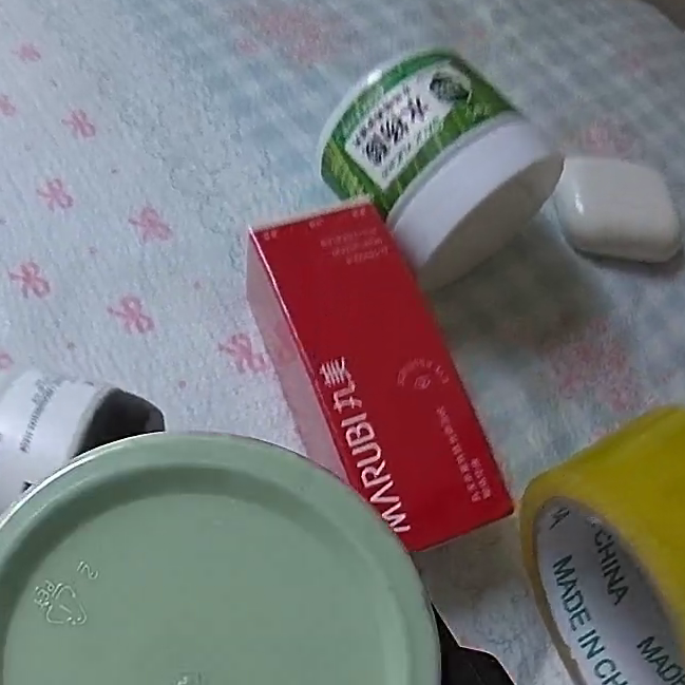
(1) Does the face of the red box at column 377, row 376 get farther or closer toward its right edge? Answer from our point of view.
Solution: Farther.
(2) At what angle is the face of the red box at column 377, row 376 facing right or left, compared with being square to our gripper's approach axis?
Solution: 4° left.
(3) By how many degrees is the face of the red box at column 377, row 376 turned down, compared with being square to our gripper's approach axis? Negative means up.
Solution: -33
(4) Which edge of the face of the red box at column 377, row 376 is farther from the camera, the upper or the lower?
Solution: The upper edge.
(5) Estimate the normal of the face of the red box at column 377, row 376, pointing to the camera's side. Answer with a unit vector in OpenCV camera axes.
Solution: x=0.17, y=-0.42, z=-0.89
